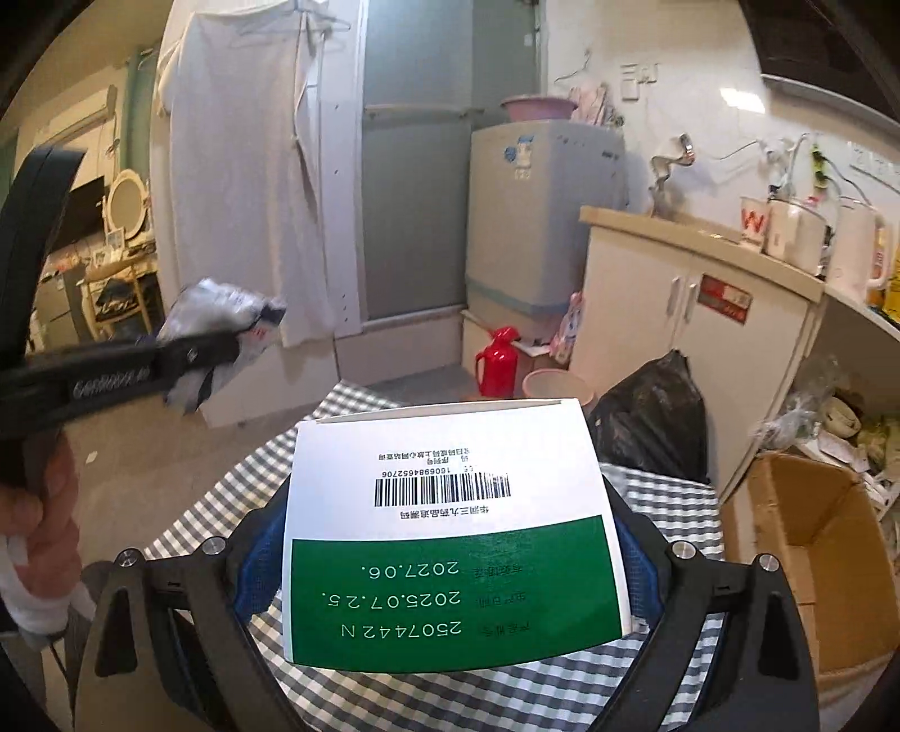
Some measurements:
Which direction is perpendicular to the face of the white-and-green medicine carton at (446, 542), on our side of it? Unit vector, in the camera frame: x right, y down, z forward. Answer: [-0.01, -0.65, -0.76]
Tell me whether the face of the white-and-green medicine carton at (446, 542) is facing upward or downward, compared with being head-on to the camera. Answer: Upward.
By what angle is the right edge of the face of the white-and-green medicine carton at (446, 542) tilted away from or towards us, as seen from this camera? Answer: Towards us by 1°.
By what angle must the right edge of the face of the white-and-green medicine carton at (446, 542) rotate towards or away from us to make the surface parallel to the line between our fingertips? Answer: Turn it away from us by 1°.
